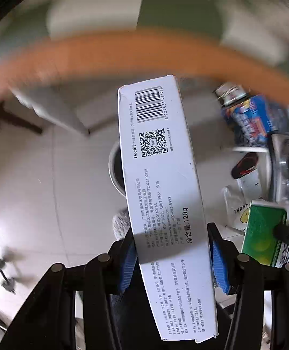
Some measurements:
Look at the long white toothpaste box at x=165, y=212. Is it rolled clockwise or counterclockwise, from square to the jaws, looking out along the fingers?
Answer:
Counterclockwise.
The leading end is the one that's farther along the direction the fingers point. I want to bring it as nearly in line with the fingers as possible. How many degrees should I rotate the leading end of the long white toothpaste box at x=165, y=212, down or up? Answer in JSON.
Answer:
{"turn": "down", "degrees": 70}
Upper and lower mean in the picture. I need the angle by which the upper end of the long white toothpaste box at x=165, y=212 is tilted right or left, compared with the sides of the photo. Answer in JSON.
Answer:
{"direction": "left", "degrees": 10}
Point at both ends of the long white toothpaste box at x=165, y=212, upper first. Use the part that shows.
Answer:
x=145, y=78 and x=191, y=343
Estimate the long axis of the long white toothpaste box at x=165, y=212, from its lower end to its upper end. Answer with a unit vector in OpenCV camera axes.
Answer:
x=-0.15, y=-0.98, z=0.16
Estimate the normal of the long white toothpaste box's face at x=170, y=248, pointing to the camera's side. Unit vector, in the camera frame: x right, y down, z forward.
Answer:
x=-0.30, y=-0.08, z=-0.95
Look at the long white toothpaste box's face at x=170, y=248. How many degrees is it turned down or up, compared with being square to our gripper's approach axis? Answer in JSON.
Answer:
{"direction": "up", "degrees": 17}
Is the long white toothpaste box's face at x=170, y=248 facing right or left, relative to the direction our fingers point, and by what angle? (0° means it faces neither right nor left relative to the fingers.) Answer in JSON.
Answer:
{"direction": "left", "degrees": 9}
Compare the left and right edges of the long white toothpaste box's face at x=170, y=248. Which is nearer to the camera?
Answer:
Right.
